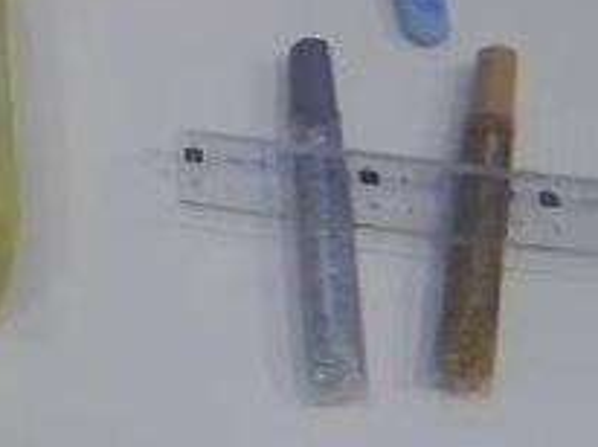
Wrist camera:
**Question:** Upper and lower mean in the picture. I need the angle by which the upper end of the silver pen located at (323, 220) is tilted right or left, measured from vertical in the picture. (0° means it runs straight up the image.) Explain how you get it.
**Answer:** Ends: upper (307, 38); lower (340, 404)
Result: left by 5 degrees

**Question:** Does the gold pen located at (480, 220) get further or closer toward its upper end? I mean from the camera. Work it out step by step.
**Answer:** Ends: upper (499, 47); lower (461, 393)
Axis, lower to upper (right, down, forward): x=0.14, y=-0.75, z=0.64
Result: further

